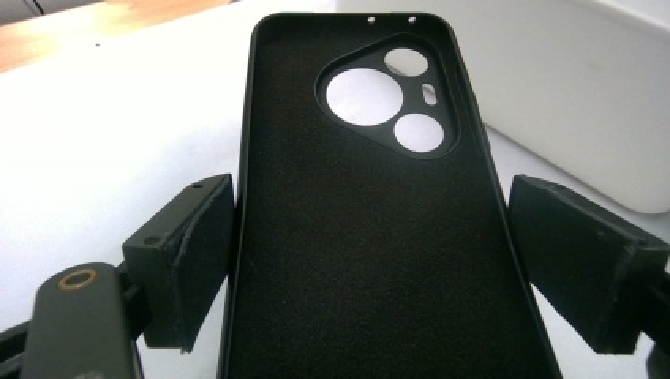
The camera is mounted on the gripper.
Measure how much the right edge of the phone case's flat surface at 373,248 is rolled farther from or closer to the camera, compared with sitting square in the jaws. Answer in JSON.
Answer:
{"direction": "closer", "degrees": 2}
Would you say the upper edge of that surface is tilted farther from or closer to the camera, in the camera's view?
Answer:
Farther.
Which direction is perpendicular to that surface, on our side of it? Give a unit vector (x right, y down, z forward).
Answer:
[-0.04, -0.46, -0.89]
